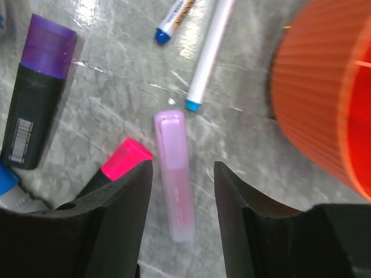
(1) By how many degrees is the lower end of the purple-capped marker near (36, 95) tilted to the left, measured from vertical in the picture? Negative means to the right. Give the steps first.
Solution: Ends: lower (18, 168); upper (55, 22)
Result: 14
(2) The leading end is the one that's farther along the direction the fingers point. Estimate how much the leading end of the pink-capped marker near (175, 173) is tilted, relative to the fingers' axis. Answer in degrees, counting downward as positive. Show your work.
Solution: Ends: upper (168, 110); lower (184, 241)
Axis, lower to upper (right, down, forward): (-0.09, -0.93, -0.37)
Fingers: (0.02, -0.77, 0.64)
Result: -61
